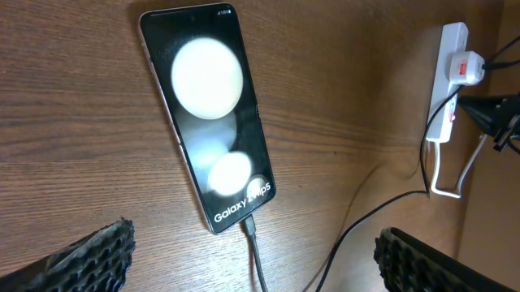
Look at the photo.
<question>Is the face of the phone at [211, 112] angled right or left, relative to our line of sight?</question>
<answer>right</answer>
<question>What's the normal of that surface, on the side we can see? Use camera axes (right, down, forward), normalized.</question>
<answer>[0.61, 0.14, -0.78]</answer>
